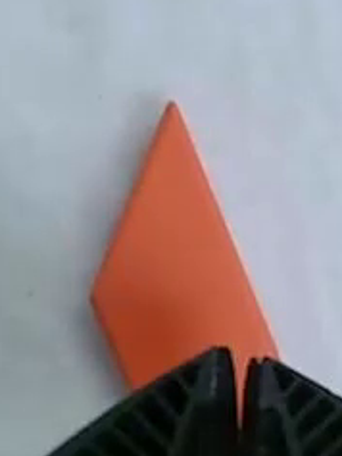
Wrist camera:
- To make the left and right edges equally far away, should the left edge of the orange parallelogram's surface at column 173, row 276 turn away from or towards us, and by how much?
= turn it towards us by 3°
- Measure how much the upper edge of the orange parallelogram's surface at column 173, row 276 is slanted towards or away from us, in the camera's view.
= towards us by 8°
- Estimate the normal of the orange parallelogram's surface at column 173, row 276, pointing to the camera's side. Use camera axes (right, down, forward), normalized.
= x=-0.06, y=0.08, z=-1.00
